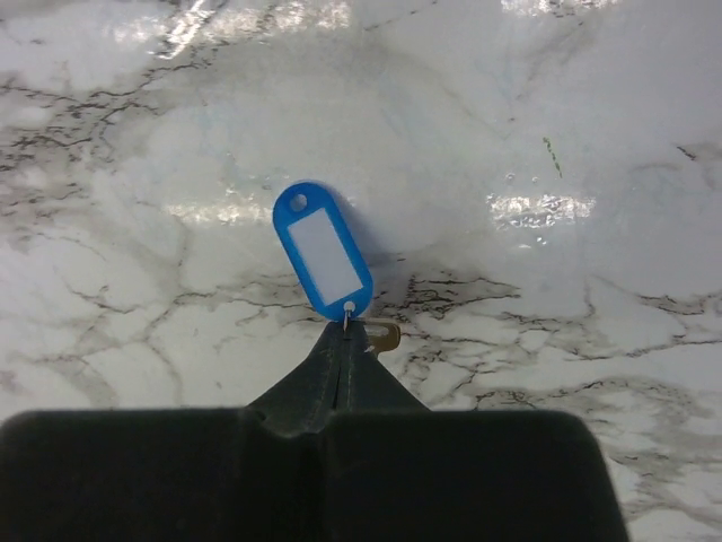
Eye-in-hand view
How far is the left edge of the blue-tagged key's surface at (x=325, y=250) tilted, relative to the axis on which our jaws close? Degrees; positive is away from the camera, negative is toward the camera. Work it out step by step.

Normal (right, down, forward): x=-0.07, y=0.02, z=-1.00
Line between the fingertips: x=1.00, y=-0.01, z=-0.01
Result: 3

